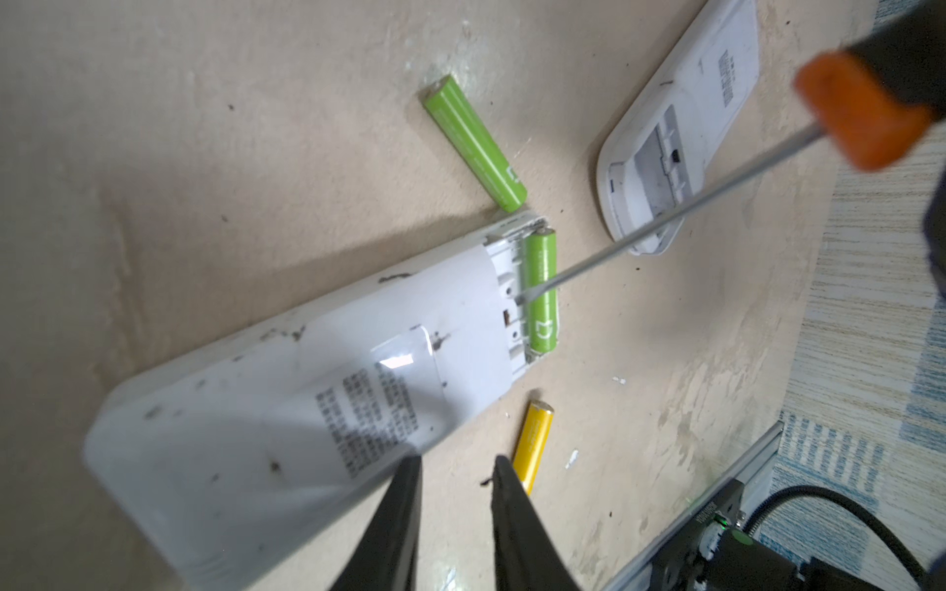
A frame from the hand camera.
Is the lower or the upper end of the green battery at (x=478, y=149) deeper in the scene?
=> Lower.
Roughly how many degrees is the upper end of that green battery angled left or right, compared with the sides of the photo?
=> Left by 34 degrees.
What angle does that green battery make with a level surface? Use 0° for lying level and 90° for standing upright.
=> 0 degrees.
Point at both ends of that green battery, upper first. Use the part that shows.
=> (x=434, y=84) and (x=518, y=208)
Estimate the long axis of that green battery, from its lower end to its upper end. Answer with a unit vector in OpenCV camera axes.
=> (-0.58, -0.56, -0.59)
